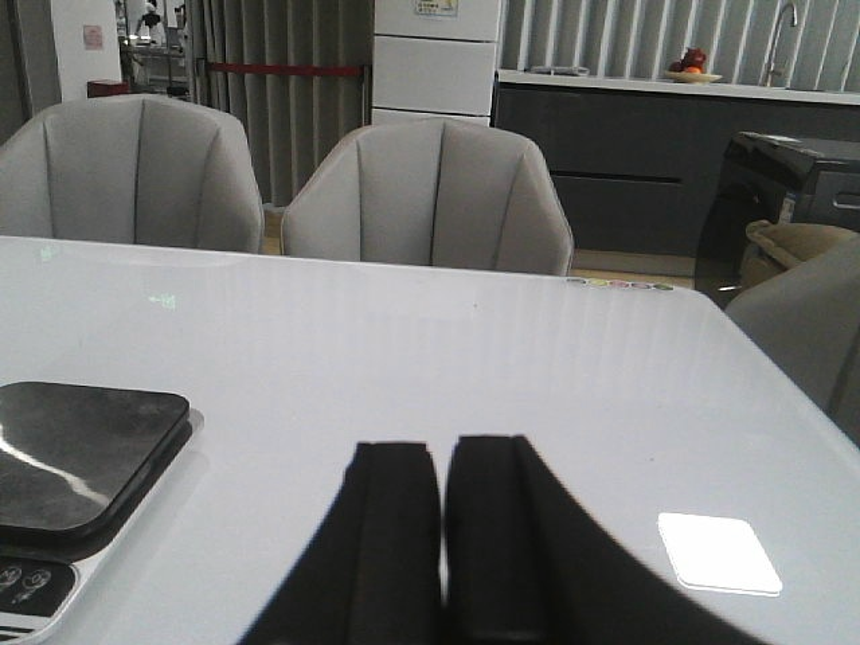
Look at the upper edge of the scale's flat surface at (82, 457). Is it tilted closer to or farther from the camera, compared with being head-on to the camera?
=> Farther
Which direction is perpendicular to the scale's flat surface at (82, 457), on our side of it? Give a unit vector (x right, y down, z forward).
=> [0.06, -0.92, -0.39]
